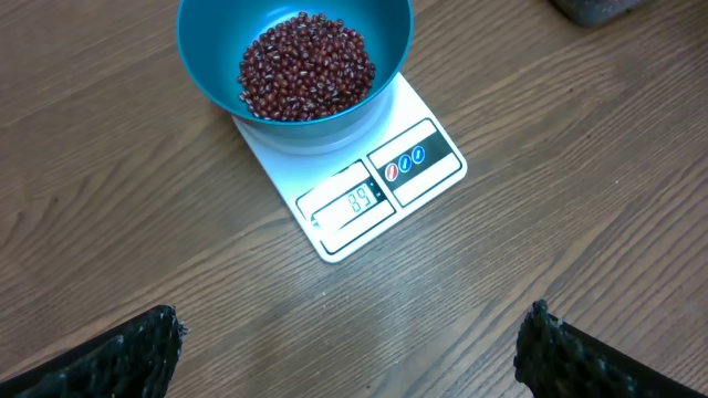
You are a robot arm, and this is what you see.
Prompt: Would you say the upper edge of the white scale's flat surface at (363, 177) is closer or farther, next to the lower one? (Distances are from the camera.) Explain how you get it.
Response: Normal (right, down, forward): [0.06, -0.16, -0.98]
Result: farther

